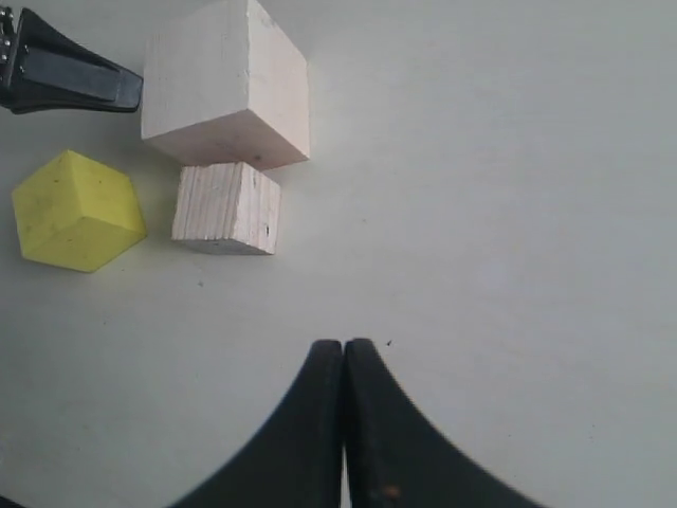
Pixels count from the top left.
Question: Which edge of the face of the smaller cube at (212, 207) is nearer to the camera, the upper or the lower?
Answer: The lower edge.

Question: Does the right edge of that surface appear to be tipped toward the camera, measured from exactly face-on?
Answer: Yes.

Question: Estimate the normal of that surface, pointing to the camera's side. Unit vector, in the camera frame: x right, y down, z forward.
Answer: (-0.40, -0.18, -0.90)

